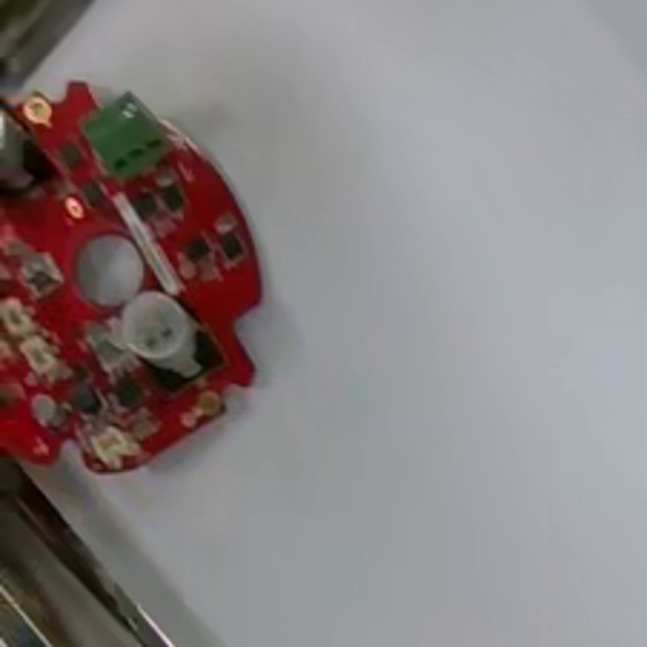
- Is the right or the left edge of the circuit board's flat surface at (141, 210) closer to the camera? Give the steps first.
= Normal (right, down, forward): [-0.26, -0.30, -0.92]
Result: right
